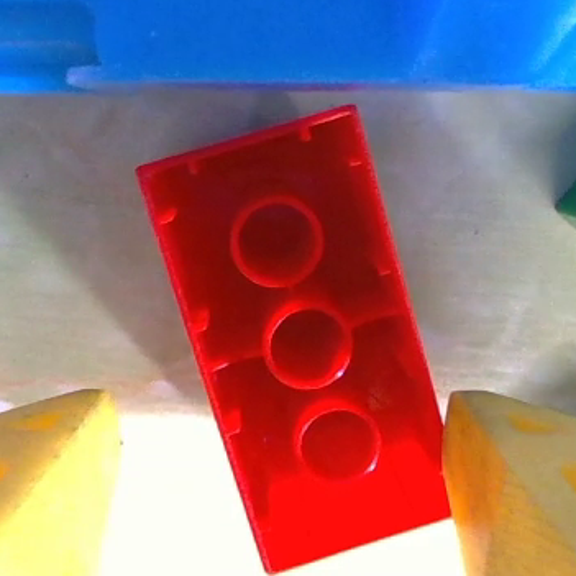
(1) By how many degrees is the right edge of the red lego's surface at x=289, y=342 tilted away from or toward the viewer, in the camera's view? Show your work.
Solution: Normal (right, down, forward): x=0.01, y=0.23, z=-0.97
Result: 0°
